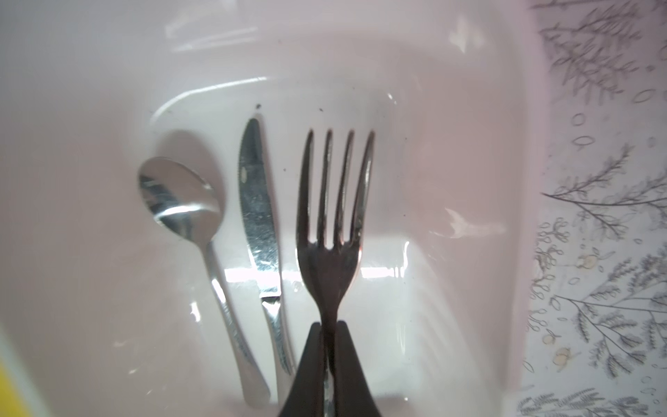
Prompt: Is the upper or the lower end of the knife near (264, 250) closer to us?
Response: The upper end

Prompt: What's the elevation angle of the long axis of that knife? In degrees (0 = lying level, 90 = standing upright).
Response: 1°

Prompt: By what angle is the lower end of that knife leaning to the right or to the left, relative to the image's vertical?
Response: 9° to the right

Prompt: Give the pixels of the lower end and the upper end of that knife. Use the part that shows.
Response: (288, 402) and (243, 118)

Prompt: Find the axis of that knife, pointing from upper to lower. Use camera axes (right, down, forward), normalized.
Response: [0.07, 0.95, 0.31]

